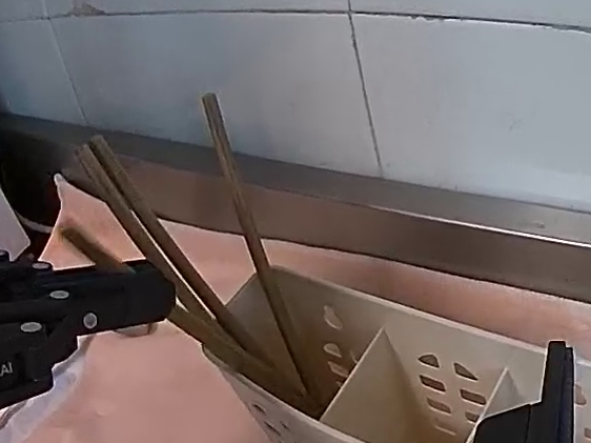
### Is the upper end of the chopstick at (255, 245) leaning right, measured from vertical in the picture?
no

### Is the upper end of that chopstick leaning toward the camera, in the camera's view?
yes

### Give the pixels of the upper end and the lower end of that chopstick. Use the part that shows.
(206, 93) and (316, 393)

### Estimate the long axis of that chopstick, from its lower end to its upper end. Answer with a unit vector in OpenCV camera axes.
x=-0.33, y=-0.93, z=-0.16

